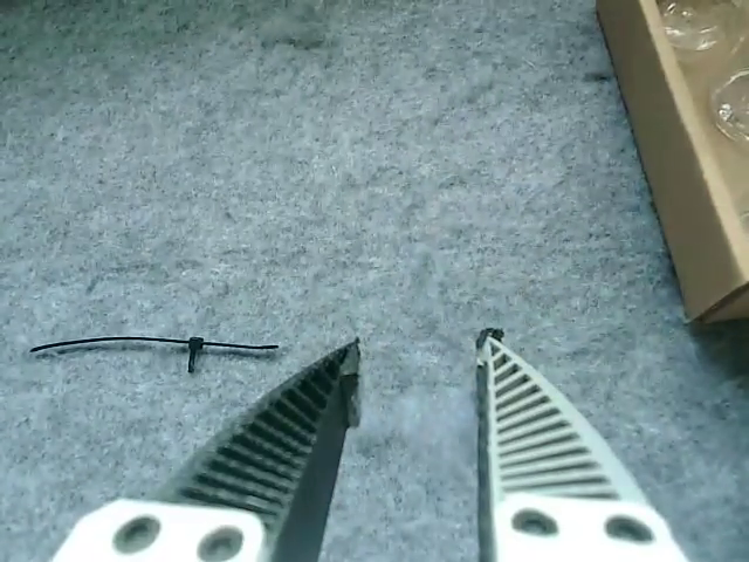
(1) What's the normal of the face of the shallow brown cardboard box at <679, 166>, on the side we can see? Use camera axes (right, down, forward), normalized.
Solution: x=-0.98, y=0.14, z=0.15
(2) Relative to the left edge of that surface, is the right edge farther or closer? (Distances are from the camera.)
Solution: Closer.
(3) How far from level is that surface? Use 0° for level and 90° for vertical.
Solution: 90°.
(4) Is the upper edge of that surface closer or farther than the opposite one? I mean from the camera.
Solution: Closer.
